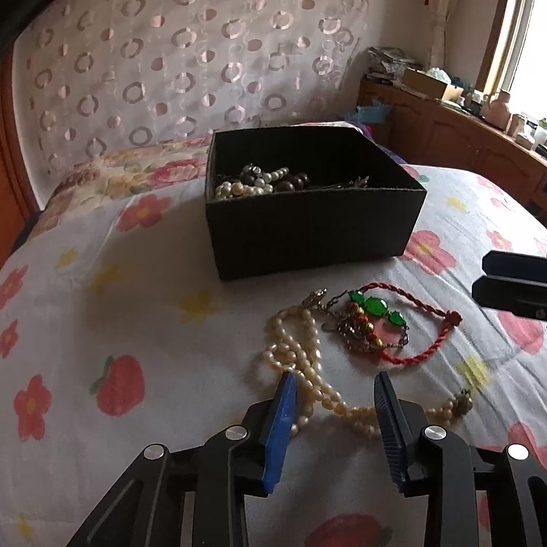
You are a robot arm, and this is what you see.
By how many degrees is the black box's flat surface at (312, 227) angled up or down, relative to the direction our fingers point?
40° down.
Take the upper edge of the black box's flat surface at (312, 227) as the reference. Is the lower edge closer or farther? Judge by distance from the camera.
Farther.
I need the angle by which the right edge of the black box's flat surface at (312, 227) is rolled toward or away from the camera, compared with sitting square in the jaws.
19° away from the camera.
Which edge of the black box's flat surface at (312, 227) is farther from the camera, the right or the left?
The right edge.
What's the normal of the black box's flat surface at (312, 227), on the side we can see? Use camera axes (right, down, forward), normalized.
(0.18, 0.70, -0.69)
